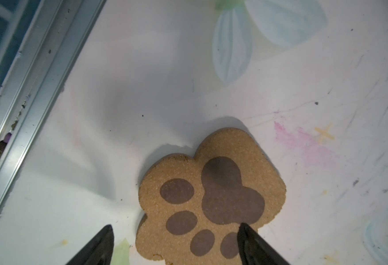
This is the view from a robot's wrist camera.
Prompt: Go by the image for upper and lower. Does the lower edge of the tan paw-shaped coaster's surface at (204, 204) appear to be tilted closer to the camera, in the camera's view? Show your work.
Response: Normal (right, down, forward): (0.28, 0.16, -0.95)
Result: No.

